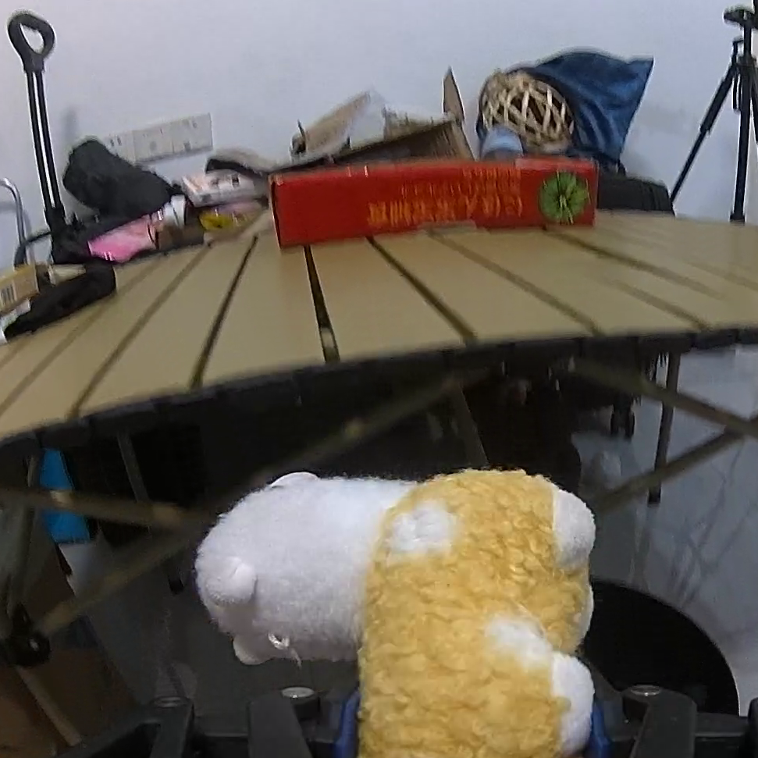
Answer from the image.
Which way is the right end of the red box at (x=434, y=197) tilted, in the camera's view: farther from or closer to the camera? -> farther
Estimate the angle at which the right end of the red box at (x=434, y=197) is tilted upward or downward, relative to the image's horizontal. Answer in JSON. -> {"direction": "up", "degrees": 3}
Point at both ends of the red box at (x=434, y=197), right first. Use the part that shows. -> (x=597, y=196) and (x=272, y=215)
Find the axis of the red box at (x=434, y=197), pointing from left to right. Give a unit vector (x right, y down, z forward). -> [0.98, -0.14, 0.11]
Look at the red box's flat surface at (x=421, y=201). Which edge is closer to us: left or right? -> left
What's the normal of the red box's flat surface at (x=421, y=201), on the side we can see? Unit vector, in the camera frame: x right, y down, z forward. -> [0.16, 0.40, -0.90]
